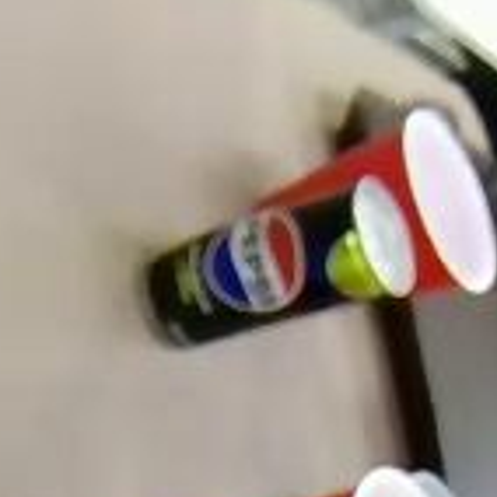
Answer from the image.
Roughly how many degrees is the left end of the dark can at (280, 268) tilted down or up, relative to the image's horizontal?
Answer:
Down by 17°.
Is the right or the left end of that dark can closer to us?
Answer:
Right.
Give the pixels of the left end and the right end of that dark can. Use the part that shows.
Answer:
(151, 308) and (409, 232)
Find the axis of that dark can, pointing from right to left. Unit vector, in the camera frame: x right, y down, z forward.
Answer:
(-0.85, 0.29, 0.45)
